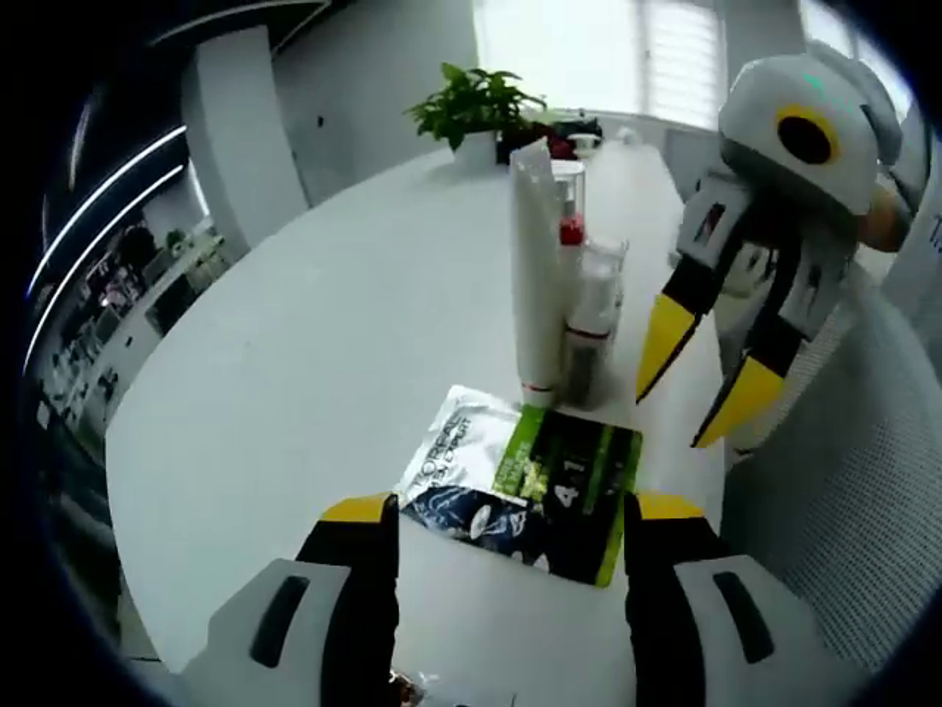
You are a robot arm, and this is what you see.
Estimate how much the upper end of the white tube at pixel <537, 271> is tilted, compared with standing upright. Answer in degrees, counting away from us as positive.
1
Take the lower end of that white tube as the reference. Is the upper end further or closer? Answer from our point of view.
Closer
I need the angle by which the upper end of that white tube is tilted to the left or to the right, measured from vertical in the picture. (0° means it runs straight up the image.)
Left by 1°
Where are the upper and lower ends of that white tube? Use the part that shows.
<531, 139> and <537, 405>
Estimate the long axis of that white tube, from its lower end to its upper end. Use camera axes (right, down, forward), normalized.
(-0.16, -0.70, -0.70)
